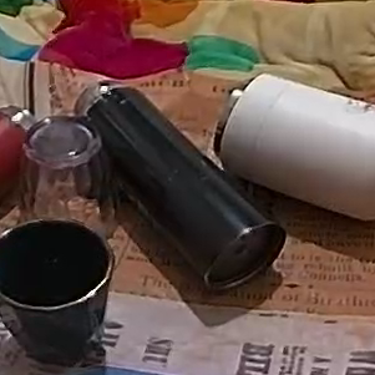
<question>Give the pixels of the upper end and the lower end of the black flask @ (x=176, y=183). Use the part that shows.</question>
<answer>(x=96, y=86) and (x=259, y=277)</answer>
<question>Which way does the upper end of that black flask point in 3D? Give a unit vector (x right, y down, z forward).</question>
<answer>[-0.51, -0.63, 0.58]</answer>
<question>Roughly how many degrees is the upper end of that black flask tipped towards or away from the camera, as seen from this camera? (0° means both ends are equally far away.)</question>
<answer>away by 37°</answer>
